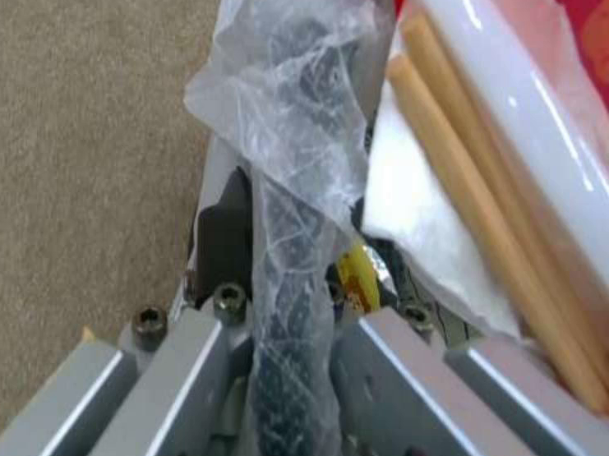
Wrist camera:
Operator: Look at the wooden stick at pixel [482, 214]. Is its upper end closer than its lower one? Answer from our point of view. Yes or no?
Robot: yes
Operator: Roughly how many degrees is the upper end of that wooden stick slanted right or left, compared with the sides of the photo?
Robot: 30 deg left
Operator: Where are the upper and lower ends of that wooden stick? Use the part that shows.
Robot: [392, 58] and [599, 414]
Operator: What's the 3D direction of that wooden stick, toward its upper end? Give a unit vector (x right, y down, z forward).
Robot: x=-0.60, y=-0.78, z=-0.18
